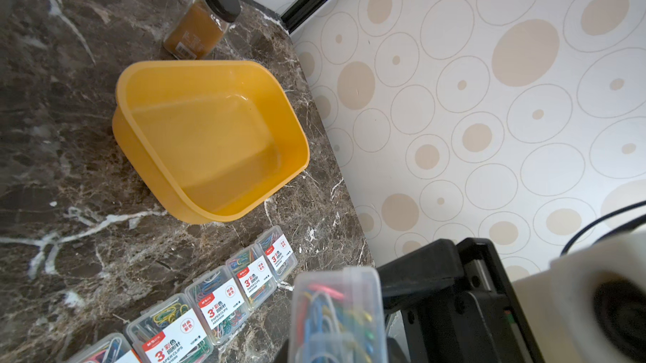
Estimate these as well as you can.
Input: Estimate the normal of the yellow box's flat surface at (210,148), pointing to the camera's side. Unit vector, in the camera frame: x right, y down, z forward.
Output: (0.79, -0.29, -0.54)
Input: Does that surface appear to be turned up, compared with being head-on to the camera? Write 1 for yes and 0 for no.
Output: 1
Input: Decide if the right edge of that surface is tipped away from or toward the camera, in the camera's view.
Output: away from the camera
